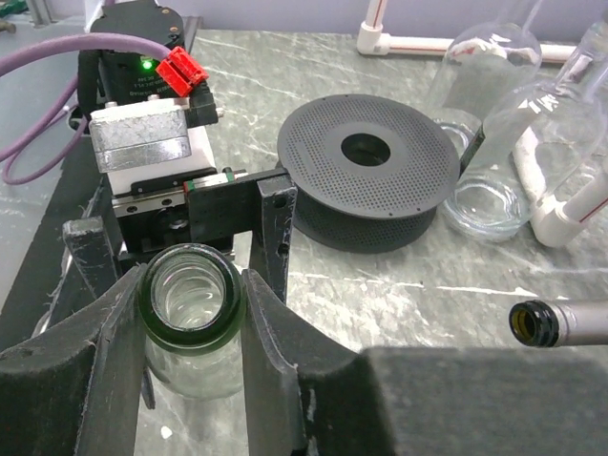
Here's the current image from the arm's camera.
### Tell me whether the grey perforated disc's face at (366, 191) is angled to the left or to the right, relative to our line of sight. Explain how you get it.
Normal (right, down, forward): x=0.15, y=-0.59, z=-0.79
Result: right

